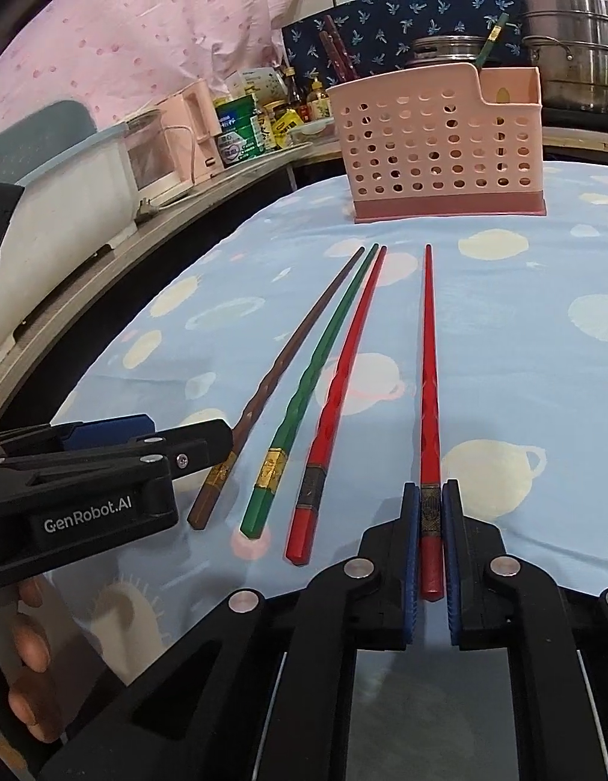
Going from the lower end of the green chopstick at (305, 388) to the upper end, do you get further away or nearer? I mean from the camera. further away
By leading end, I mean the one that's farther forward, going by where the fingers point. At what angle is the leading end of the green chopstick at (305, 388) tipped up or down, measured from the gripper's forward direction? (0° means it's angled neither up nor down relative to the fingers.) 33° up
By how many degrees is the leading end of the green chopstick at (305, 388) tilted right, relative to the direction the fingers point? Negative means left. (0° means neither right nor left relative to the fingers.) 7
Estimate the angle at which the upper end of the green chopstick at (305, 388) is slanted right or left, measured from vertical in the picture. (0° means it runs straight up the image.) 24° right
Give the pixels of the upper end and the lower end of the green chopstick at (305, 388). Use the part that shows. (377, 244) and (248, 538)
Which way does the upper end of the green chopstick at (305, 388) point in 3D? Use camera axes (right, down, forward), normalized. [0.32, -0.72, 0.61]
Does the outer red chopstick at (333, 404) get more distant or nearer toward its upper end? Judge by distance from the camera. more distant
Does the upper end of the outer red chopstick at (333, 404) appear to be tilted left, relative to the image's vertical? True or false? false
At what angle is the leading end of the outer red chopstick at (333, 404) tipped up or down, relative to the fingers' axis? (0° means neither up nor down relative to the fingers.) 33° up
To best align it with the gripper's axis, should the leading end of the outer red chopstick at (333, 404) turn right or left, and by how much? turn it 2° left
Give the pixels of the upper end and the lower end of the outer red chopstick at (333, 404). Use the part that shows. (384, 246) and (295, 564)
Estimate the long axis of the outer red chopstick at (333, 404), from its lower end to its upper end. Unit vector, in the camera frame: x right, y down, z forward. [0.27, -0.72, 0.65]
